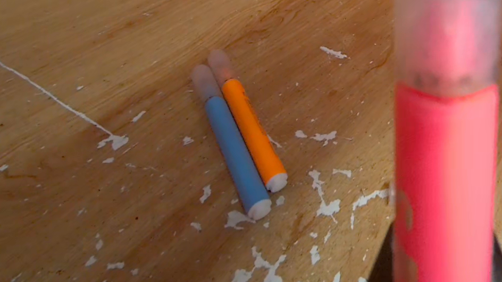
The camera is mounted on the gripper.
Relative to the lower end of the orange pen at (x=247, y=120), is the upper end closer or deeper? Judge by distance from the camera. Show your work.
Ends: upper (x=212, y=50); lower (x=280, y=189)
Axis, lower to upper (right, down, forward): x=-0.39, y=-0.76, z=0.53
Result: deeper
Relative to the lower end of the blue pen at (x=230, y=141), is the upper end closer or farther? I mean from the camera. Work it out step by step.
Ends: upper (x=198, y=65); lower (x=262, y=217)
Axis, lower to upper (right, down, forward): x=-0.38, y=-0.76, z=0.52
Result: farther
